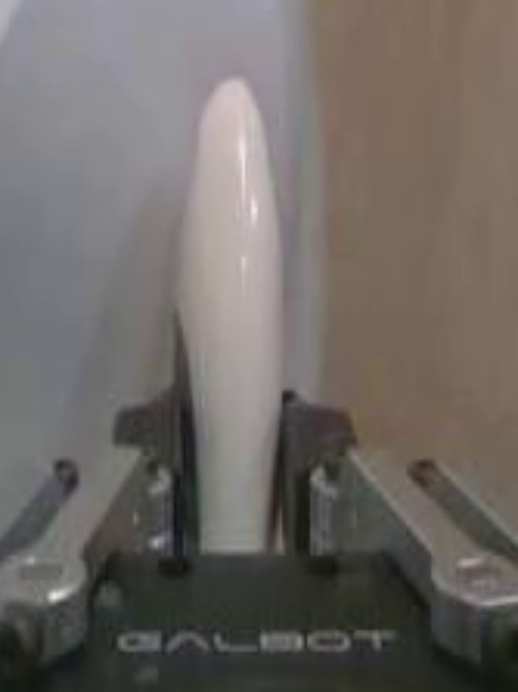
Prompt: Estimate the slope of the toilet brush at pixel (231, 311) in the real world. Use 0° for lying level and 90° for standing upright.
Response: 9 deg

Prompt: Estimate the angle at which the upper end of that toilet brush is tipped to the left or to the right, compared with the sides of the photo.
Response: To the left by 1 deg

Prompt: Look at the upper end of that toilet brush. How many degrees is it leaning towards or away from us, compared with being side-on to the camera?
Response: Away from us by 23 deg

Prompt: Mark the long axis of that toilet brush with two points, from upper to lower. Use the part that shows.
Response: (227, 79) and (235, 553)

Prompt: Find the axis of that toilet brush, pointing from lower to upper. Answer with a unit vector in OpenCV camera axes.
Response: (-0.03, -0.93, 0.35)

